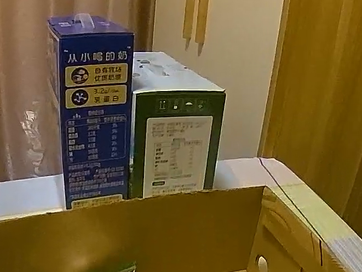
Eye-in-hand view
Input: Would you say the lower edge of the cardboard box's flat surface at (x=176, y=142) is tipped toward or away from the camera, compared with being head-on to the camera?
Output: Away from the camera.
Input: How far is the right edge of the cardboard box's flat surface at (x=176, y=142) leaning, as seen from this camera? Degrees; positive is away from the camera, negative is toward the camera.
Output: 20
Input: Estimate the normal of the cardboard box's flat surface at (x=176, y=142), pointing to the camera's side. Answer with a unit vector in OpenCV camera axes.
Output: x=0.33, y=0.38, z=-0.87
